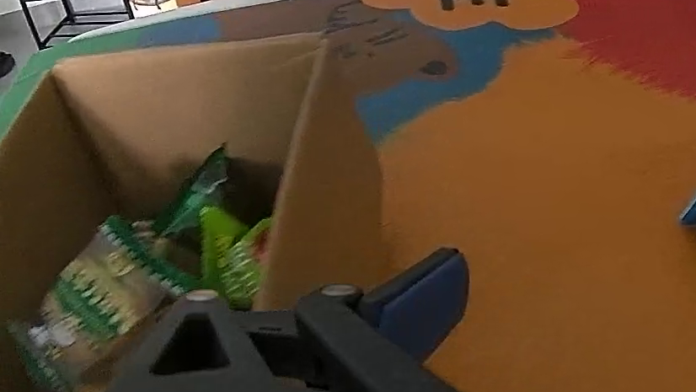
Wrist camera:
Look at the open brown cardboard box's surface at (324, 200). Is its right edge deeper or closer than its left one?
deeper
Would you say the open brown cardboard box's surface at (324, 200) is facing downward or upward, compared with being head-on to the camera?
up
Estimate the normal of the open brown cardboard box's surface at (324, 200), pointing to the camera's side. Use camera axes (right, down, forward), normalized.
x=0.92, y=-0.16, z=-0.35
